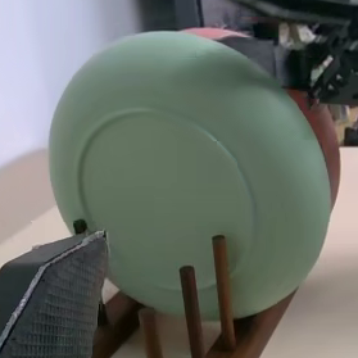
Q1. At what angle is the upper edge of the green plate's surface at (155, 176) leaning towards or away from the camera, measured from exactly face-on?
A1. 22 deg towards

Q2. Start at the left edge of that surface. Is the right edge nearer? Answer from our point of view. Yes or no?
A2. yes

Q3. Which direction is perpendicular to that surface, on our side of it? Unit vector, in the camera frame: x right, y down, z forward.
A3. x=-0.47, y=0.33, z=-0.82

